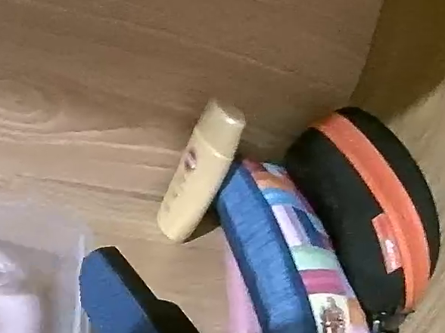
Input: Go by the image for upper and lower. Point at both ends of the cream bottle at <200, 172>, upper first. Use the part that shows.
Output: <230, 105> and <166, 237>
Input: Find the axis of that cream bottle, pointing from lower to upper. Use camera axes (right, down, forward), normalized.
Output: [0.42, -0.80, -0.42]
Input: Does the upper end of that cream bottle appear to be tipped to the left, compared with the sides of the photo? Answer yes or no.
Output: No.
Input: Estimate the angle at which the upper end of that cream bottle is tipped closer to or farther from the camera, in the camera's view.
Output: 27° closer.
